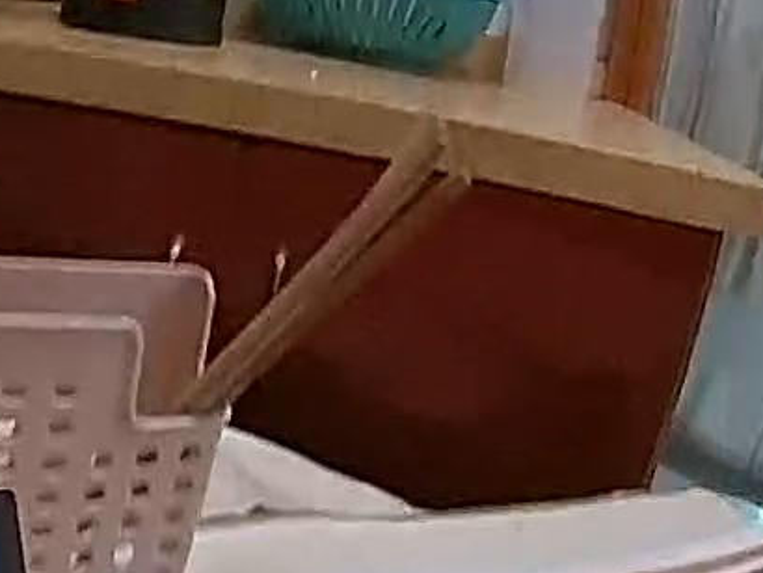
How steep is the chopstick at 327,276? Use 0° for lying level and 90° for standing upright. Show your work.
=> Ends: upper 458,133; lower 192,415
Axis, lower to upper (right, down, forward): x=0.67, y=-0.68, z=-0.30
Up: x=0.22, y=-0.94, z=-0.25
Result: 59 degrees
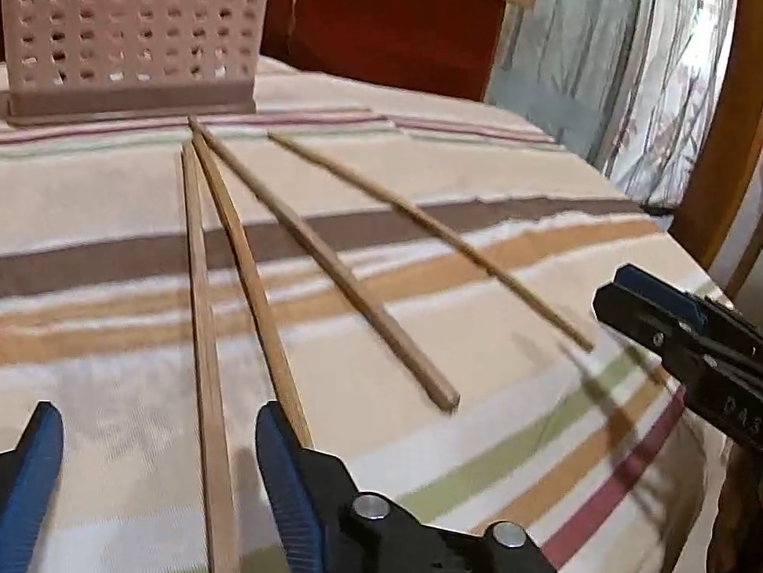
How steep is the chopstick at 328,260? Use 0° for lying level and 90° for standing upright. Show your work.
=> Ends: lower 454,410; upper 189,120
Axis, upper to lower (right, down, forward): x=0.61, y=0.63, z=-0.48
Up: x=0.33, y=-0.75, z=-0.57
Result: 0 degrees
